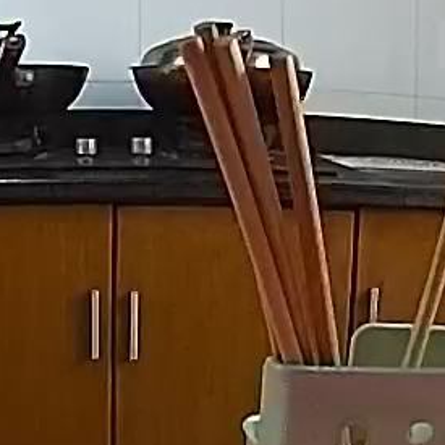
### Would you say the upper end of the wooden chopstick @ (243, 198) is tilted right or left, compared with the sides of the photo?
left

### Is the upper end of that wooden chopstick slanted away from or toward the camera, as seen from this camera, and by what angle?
toward the camera by 27 degrees

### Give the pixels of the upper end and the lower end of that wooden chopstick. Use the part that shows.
(190, 36) and (292, 362)

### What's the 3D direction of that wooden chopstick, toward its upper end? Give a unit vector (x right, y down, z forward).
(-0.27, -0.85, -0.46)

